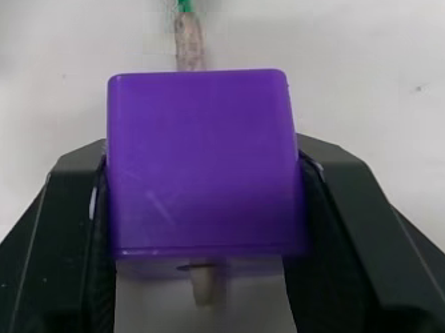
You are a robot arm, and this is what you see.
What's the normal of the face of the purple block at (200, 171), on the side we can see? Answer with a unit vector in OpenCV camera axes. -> x=0.08, y=-0.28, z=-0.96
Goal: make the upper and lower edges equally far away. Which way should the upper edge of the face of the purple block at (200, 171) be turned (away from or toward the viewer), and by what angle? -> Turn it toward the viewer by 16°
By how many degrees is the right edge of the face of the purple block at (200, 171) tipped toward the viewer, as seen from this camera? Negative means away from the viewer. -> -2
